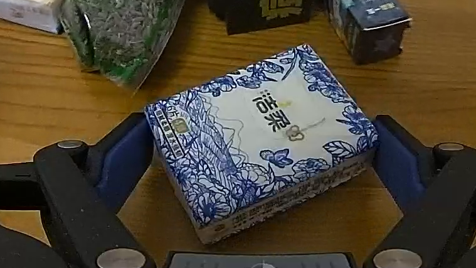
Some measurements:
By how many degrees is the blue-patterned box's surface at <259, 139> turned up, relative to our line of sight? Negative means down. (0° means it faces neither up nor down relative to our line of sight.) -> 28
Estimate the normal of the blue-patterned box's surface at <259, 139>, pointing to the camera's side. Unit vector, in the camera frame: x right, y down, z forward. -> [-0.04, -0.49, -0.87]
